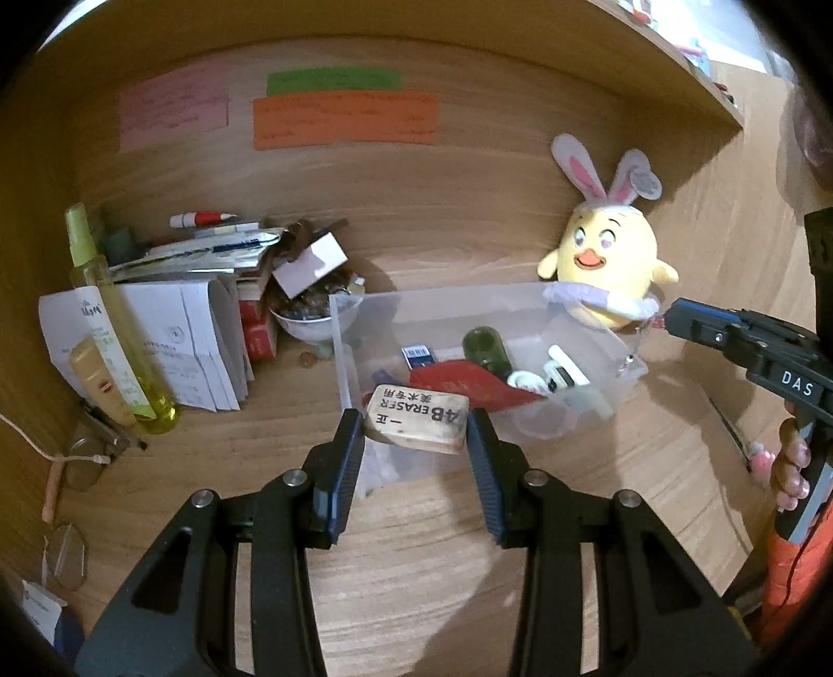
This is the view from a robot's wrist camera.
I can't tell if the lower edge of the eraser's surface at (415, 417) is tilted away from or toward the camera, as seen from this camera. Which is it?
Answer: Toward the camera
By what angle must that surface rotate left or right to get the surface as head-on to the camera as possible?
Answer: Turn it right by 1 degree
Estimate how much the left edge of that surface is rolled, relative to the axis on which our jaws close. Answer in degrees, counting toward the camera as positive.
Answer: -2
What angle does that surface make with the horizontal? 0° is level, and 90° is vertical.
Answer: 8 degrees
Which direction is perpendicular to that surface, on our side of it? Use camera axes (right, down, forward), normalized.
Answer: (-0.01, -0.72, -0.69)
